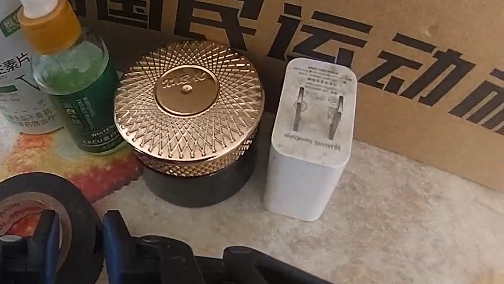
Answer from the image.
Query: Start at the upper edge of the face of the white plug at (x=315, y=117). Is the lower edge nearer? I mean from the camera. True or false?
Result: True
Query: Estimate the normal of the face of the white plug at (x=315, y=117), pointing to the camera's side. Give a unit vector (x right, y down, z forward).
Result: [0.02, -0.52, -0.85]
